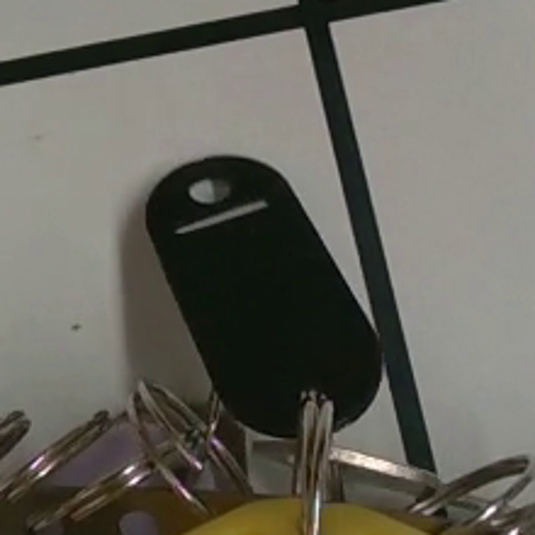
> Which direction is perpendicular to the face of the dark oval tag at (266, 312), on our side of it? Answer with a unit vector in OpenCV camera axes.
[-0.08, -0.50, -0.86]
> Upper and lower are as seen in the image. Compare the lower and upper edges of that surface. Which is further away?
the upper edge
